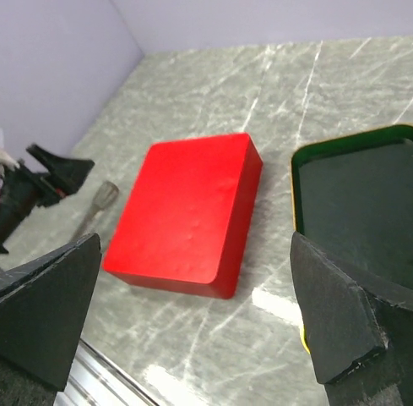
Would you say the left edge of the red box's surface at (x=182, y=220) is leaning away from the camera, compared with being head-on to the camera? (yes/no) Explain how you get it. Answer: Normal (right, down, forward): x=-0.42, y=-0.51, z=-0.75
Result: Yes
